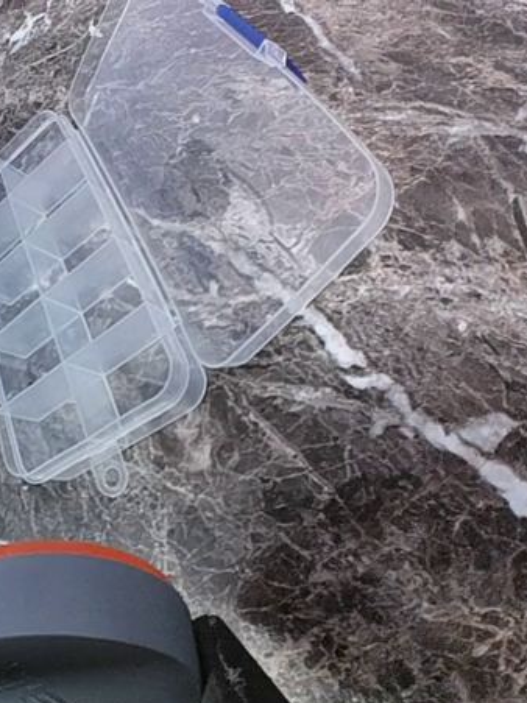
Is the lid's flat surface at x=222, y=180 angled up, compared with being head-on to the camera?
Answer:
yes
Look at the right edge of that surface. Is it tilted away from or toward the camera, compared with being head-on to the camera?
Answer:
toward
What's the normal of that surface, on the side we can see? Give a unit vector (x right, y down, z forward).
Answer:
(-0.35, -0.23, -0.91)
